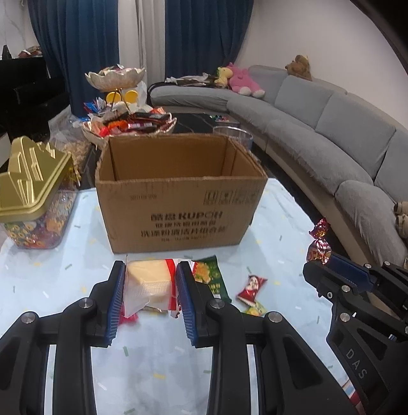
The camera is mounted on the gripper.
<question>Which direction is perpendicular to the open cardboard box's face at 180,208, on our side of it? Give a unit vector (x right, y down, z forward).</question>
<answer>x=0.24, y=0.69, z=-0.69</answer>
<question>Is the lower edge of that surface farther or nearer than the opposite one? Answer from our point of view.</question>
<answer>Farther</answer>
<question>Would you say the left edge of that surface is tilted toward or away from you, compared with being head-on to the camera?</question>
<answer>Toward</answer>
